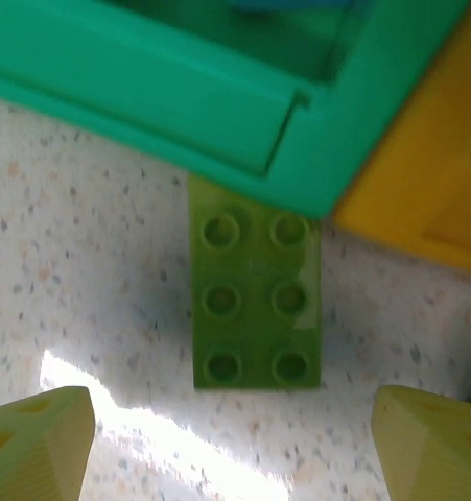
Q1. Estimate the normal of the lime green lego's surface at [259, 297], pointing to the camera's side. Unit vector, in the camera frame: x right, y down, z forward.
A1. x=-0.01, y=0.05, z=-1.00

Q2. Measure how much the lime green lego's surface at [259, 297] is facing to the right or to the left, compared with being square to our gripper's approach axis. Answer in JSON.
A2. {"direction": "left", "degrees": 2}

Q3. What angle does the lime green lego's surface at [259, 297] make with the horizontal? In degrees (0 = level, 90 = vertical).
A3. 0°

